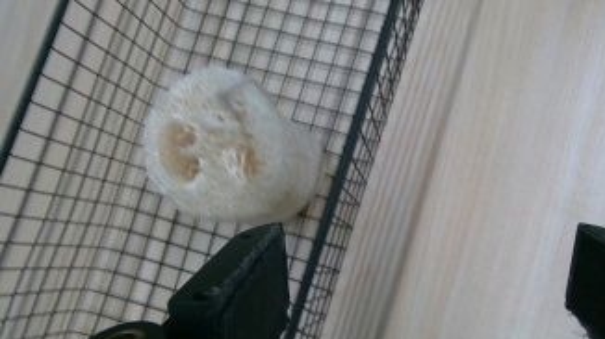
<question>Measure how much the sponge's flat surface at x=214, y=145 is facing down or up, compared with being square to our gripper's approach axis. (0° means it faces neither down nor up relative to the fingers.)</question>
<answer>7 degrees up</answer>
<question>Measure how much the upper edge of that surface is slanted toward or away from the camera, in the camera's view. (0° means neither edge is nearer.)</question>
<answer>1 degree toward</answer>
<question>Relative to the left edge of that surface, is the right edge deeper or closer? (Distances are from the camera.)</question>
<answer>closer</answer>
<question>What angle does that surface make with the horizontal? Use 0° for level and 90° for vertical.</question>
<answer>17 degrees</answer>
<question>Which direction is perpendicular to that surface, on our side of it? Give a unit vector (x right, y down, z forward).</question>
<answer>(-0.37, 0.06, -0.93)</answer>
